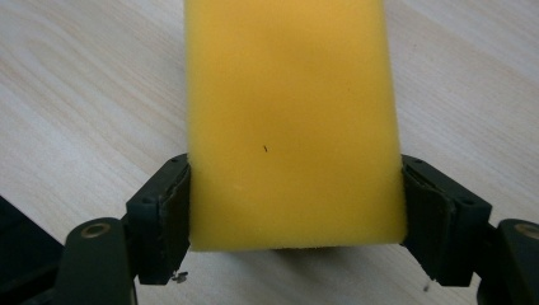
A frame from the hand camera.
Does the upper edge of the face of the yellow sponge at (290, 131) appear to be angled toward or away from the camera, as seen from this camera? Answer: Away
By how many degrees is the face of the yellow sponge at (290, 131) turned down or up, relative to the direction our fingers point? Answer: 23° up
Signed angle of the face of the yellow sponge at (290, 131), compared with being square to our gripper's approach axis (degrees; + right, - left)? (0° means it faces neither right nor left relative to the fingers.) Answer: -1
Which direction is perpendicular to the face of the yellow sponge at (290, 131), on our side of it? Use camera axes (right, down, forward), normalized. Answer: (-0.01, -0.08, -1.00)
